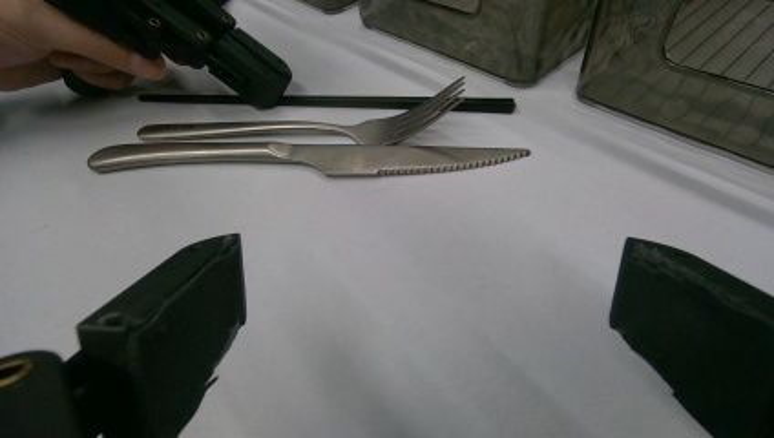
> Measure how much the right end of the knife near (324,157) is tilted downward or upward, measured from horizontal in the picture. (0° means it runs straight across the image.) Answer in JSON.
{"direction": "down", "degrees": 2}
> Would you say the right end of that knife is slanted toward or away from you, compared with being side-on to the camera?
Toward.
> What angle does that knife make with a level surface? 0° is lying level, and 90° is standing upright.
1 degree.
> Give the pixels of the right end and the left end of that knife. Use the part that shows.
(527,164) and (87,149)
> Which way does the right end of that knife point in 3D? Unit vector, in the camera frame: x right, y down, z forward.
[0.98, 0.06, -0.17]
